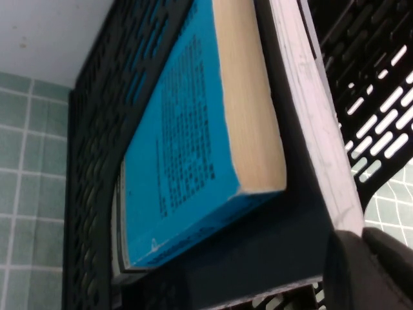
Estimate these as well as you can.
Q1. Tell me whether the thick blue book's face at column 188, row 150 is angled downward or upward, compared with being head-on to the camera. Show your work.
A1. Normal (right, down, forward): x=-0.87, y=-0.12, z=-0.48
Result: Up

